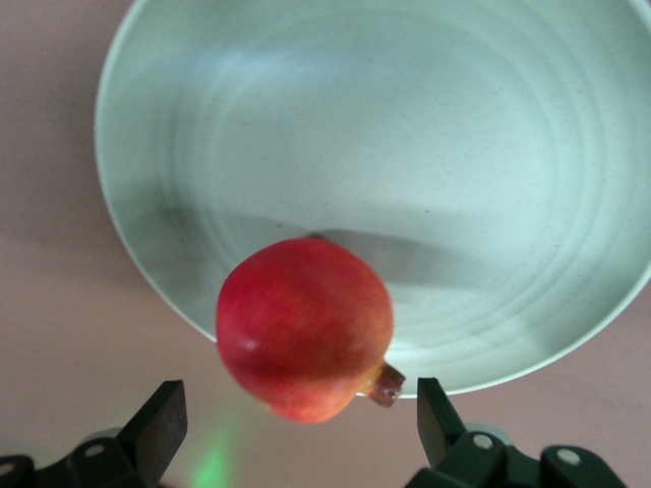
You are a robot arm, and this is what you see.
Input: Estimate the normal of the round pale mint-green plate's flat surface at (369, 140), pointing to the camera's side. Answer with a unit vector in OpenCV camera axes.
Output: x=-0.19, y=0.60, z=-0.78
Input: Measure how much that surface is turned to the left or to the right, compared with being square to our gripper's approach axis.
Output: 14 degrees left
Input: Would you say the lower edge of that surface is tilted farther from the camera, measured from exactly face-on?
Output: Yes
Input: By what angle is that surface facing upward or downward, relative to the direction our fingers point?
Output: 31 degrees down
